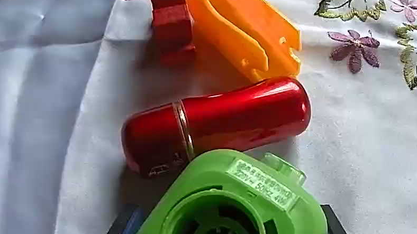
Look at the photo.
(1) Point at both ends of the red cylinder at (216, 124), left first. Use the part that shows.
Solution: (123, 149) and (309, 100)
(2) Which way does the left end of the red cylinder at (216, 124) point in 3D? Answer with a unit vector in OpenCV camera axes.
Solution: (-0.96, 0.25, -0.15)
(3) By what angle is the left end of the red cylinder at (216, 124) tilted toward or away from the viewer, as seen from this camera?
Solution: toward by 10 degrees
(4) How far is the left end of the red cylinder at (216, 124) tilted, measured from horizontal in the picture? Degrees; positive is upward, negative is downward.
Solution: -15
